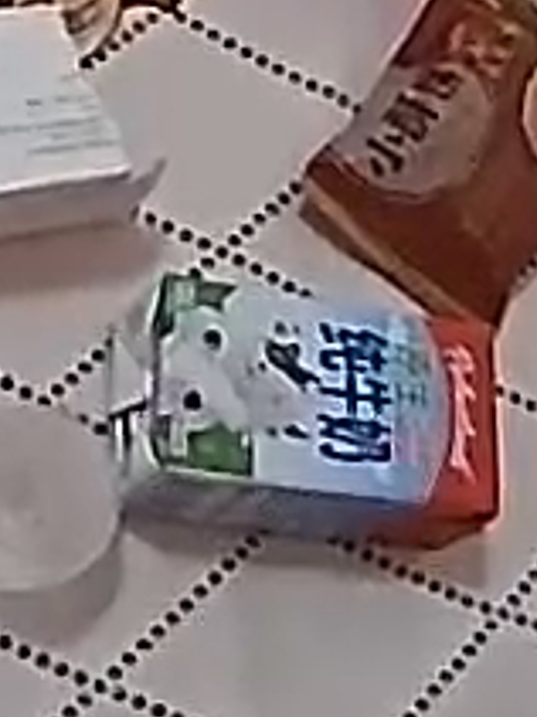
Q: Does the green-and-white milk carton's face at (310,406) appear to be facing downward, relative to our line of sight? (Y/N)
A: N
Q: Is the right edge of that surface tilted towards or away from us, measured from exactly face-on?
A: away from us
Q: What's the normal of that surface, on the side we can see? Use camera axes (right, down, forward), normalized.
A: [0.38, -0.35, -0.86]
